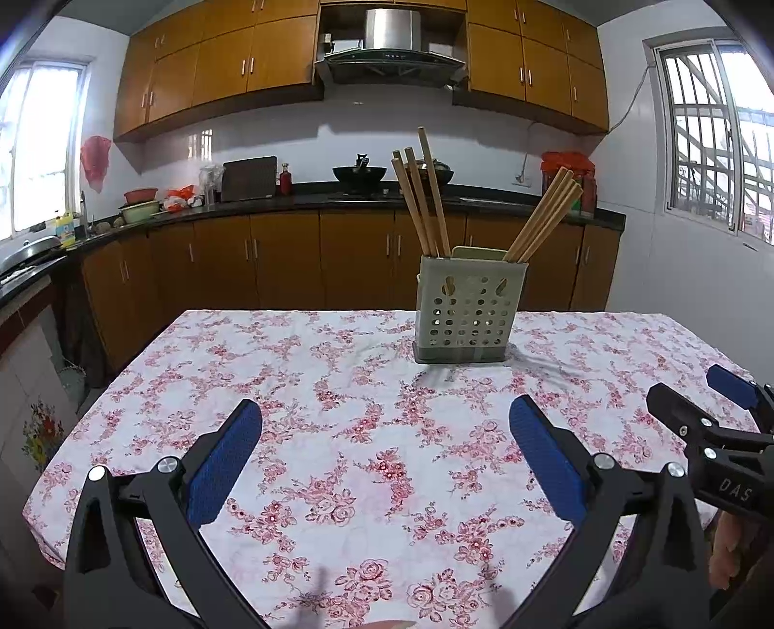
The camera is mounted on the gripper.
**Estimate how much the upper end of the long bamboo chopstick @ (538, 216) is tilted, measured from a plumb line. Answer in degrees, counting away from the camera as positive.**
-7

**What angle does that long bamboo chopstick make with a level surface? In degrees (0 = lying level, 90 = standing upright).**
65 deg

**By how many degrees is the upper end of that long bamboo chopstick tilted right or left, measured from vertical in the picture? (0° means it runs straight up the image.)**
right by 32 deg

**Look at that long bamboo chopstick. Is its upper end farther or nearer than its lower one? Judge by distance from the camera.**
nearer

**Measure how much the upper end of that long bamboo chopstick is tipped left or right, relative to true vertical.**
right by 25 deg

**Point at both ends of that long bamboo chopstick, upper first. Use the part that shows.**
(566, 168) and (507, 263)

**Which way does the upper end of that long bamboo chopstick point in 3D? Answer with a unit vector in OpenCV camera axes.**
(0.34, -0.69, -0.64)

